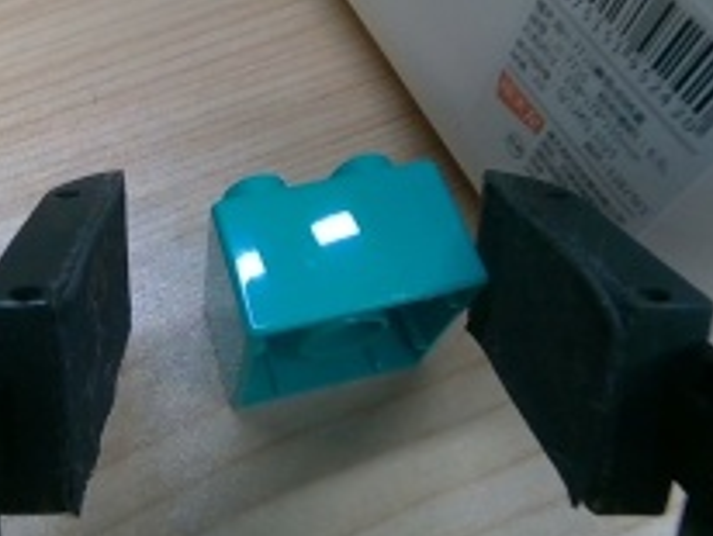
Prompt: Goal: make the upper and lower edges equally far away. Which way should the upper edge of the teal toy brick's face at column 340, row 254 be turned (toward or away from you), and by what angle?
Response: Turn it toward me by 25°

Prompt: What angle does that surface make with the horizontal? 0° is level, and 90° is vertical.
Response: 3°

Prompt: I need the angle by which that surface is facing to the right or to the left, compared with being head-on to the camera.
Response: Right by 11°

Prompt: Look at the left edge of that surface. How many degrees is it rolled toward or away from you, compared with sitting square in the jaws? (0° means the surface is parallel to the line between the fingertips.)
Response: Toward by 2°

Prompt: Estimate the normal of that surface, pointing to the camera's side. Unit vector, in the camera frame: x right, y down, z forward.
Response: (0.18, -0.40, -0.90)

